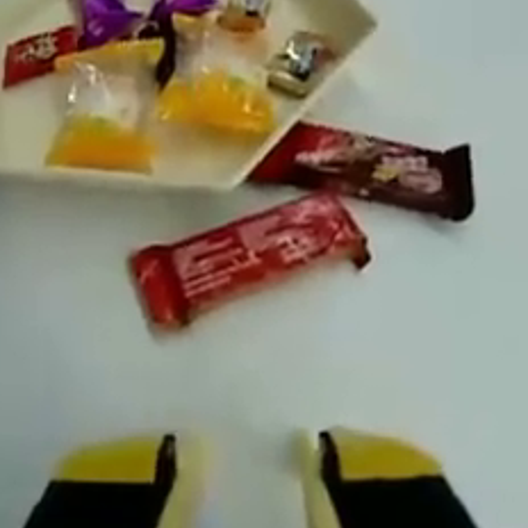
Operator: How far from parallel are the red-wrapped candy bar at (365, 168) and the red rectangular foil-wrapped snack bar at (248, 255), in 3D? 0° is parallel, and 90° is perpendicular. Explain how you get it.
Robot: Ends: left (253, 150); right (477, 189)
Axis, right to left (right, down, forward): x=-0.98, y=-0.17, z=0.06
Other ends: right (356, 211); left (140, 298)
Other axis, left to right: x=0.91, y=-0.38, z=0.16
Result: 35°.
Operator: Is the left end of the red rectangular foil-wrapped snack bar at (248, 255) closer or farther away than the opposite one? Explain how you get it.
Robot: Ends: left (140, 298); right (356, 211)
Axis, right to left (right, down, forward): x=-0.91, y=0.38, z=-0.16
Result: Closer.
